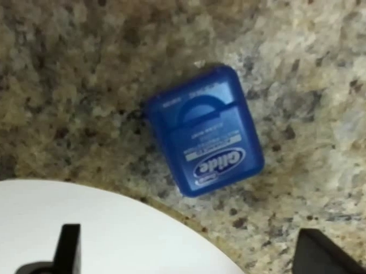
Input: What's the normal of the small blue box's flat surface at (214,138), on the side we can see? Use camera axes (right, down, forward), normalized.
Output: (0.08, 0.25, -0.97)
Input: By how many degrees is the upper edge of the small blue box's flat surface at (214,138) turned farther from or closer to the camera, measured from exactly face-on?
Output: 15 degrees closer
